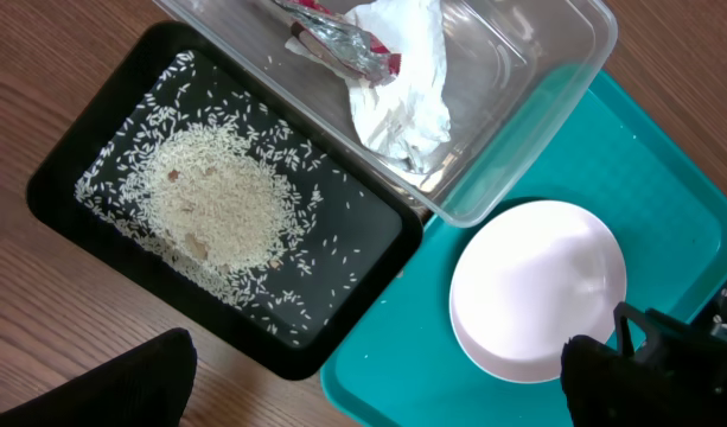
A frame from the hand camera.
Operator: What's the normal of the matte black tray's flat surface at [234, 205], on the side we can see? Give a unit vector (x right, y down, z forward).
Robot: (0.09, 0.14, -0.99)
